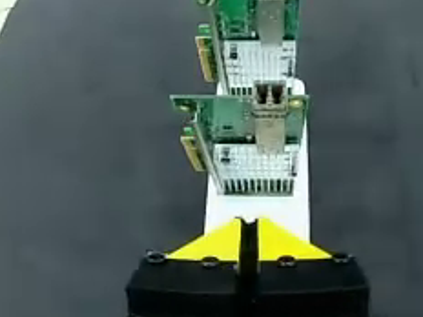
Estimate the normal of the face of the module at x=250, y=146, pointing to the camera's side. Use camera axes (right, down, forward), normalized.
[-0.22, 0.91, -0.34]
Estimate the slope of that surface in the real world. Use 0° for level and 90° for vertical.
90 deg
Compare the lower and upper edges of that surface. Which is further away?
the lower edge
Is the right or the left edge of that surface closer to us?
the right edge
